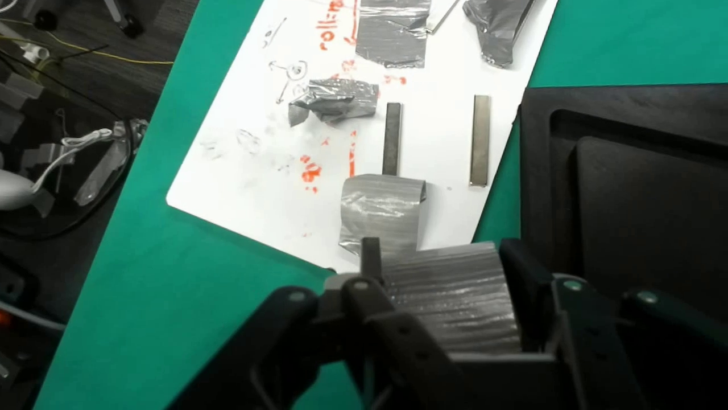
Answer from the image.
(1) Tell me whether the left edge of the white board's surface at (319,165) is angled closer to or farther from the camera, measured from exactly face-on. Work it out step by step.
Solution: Normal (right, down, forward): [-0.21, -0.24, -0.95]
Result: farther
